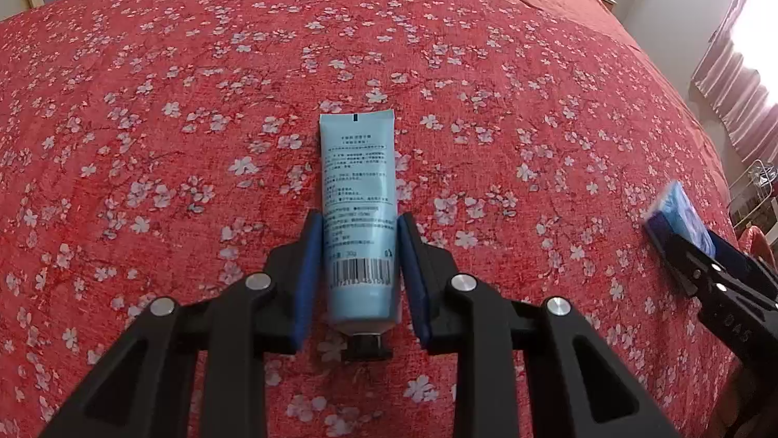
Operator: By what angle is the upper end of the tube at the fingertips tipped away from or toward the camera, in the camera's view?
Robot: Away by 27 degrees.
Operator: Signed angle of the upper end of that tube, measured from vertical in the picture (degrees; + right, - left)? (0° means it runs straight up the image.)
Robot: -1
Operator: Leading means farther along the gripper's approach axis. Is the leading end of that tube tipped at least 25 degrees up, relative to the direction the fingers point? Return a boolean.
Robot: True
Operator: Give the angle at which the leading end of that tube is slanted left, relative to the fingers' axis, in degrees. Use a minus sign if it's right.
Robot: 1
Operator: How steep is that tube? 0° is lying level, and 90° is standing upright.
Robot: 0 degrees.
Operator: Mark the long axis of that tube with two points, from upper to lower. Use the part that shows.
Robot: (358, 111) and (364, 360)
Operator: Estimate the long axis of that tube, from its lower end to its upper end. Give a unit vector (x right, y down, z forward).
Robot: x=-0.07, y=-0.90, z=0.44
